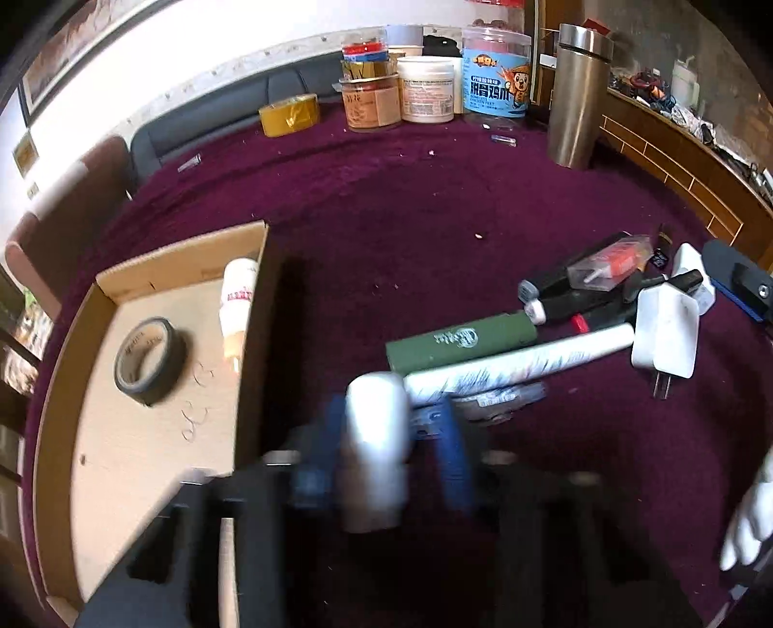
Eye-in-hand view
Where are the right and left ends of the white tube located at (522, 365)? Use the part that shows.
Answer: (634, 332) and (405, 391)
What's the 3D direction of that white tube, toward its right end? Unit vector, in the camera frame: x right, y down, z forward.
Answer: [0.98, -0.17, 0.05]
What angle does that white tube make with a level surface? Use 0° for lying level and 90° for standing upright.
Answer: 1 degree
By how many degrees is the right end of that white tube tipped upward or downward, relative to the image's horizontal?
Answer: up by 14 degrees
